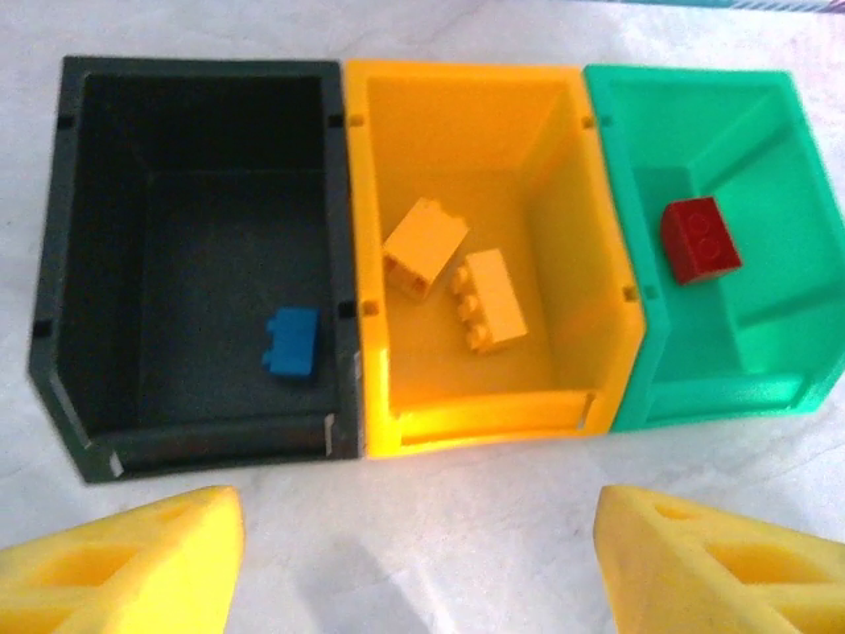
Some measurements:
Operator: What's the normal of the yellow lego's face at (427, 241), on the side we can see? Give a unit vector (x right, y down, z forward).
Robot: x=0.16, y=-0.29, z=-0.94
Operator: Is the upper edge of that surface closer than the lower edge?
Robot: Nope.
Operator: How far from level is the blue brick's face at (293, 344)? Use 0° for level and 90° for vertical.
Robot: 1 degree.
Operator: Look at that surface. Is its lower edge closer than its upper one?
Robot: Yep.
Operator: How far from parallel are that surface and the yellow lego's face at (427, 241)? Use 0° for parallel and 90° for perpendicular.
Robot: 1 degree.
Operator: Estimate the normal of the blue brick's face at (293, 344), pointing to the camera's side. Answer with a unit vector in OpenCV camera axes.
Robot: x=0.14, y=-0.29, z=-0.95
